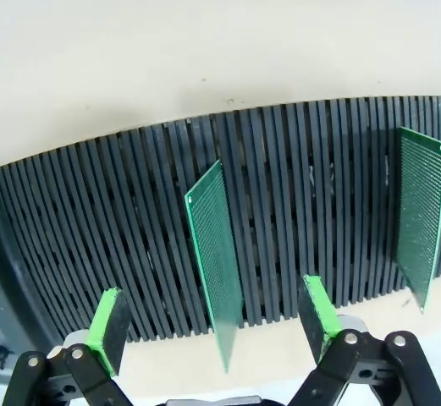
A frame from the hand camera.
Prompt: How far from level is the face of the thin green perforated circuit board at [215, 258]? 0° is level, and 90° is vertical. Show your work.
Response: Normal (right, down, forward): [0.97, -0.08, -0.24]
Up: [0.05, 0.31, -0.95]
Result: 75 degrees

